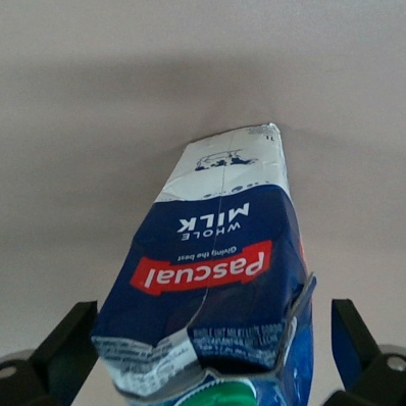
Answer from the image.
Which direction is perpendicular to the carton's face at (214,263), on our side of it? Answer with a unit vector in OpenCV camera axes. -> x=-0.23, y=-0.86, z=-0.47
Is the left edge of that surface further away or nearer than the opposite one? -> further away
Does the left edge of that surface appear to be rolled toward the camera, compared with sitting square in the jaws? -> no
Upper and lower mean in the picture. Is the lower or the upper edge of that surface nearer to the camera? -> lower
